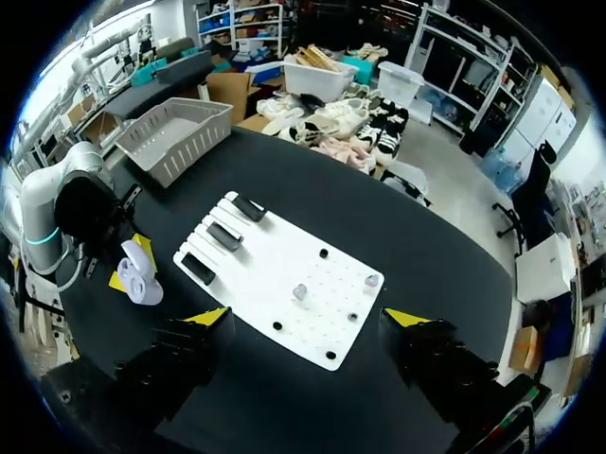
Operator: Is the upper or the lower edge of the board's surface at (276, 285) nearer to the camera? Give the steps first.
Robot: Normal (right, down, forward): [0.05, -0.48, -0.88]
Result: The lower edge.
